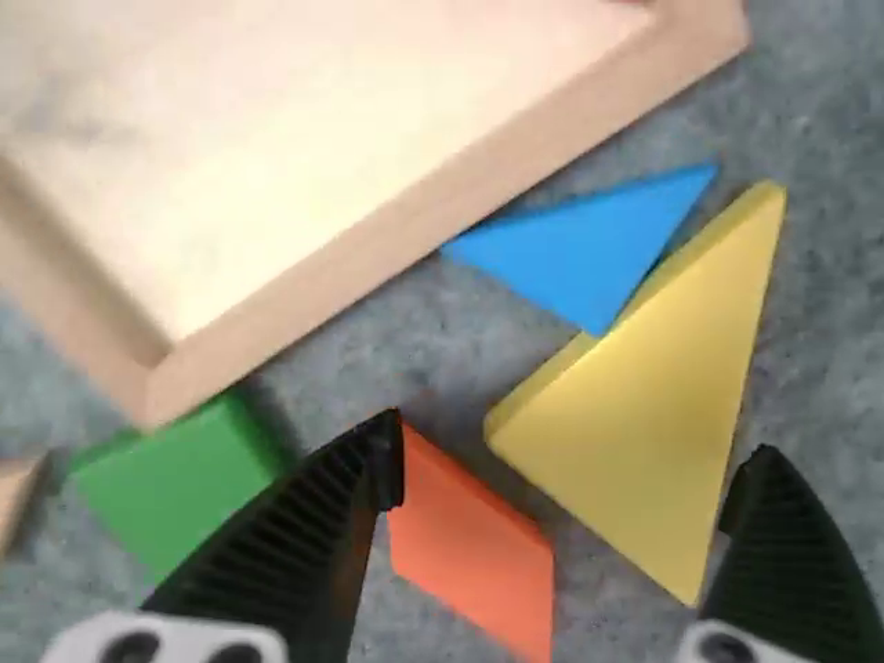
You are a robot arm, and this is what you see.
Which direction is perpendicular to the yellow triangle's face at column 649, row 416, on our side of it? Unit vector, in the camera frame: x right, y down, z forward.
(0.07, 0.42, -0.91)
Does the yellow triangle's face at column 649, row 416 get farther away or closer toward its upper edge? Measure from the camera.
closer
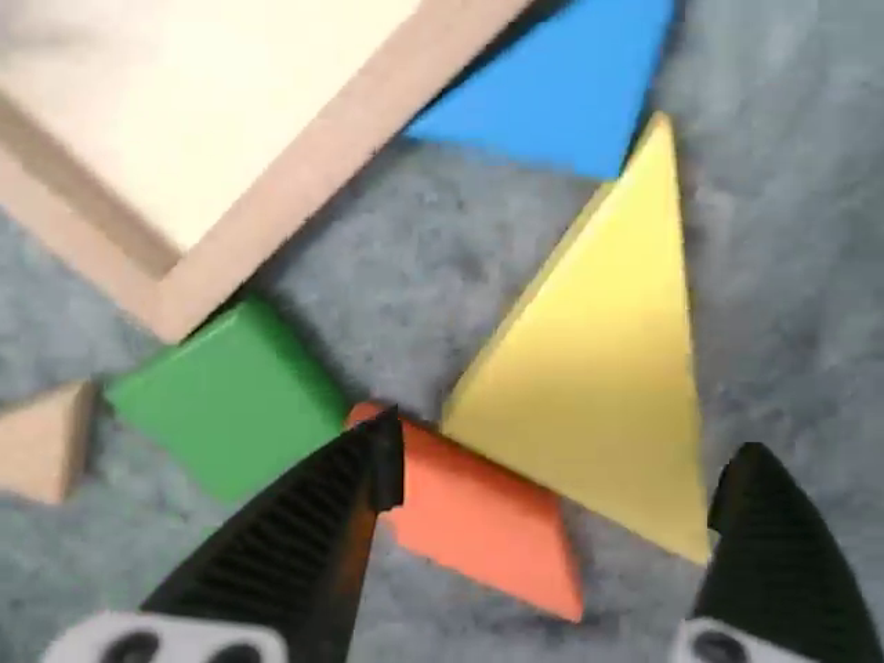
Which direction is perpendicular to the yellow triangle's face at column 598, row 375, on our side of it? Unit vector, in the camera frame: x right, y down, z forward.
(-0.04, 0.49, -0.87)
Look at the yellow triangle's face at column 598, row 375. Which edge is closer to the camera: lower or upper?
upper
